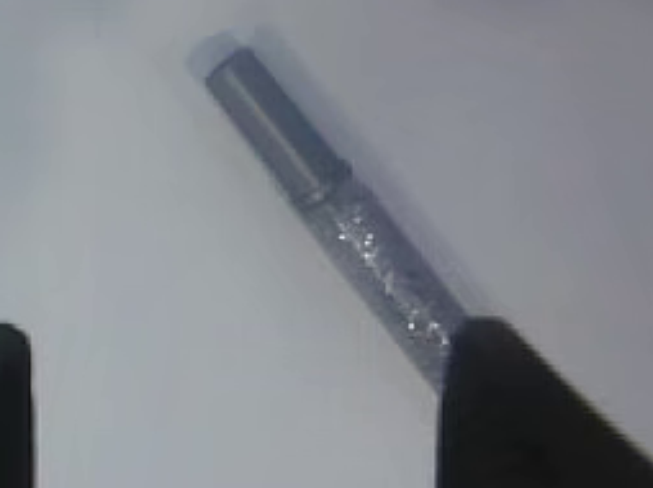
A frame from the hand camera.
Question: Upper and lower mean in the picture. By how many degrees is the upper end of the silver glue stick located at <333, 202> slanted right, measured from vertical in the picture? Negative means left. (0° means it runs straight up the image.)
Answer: -38

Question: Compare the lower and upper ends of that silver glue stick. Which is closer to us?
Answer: Upper

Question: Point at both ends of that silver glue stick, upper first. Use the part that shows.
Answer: <210, 45> and <463, 368>

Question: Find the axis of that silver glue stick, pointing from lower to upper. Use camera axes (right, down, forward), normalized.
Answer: x=-0.60, y=-0.76, z=-0.27

